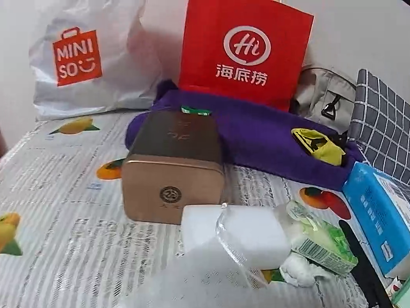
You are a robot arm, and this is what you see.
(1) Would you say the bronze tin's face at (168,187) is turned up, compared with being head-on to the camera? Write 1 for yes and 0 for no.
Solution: 0
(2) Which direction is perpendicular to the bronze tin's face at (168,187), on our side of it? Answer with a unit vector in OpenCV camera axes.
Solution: x=0.02, y=0.44, z=-0.90
